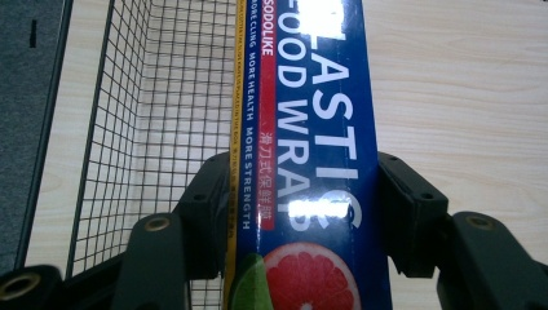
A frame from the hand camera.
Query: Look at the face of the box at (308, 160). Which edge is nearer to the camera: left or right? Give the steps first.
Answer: Normal (right, down, forward): [0.16, -0.28, -0.95]
Result: left
